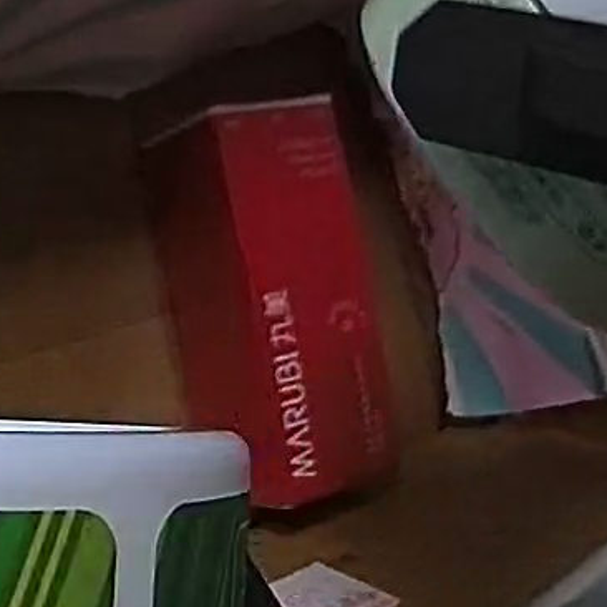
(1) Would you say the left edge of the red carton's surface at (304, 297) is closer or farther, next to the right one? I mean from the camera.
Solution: Closer.
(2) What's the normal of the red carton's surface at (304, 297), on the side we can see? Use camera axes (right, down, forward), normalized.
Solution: [0.59, -0.10, -0.80]
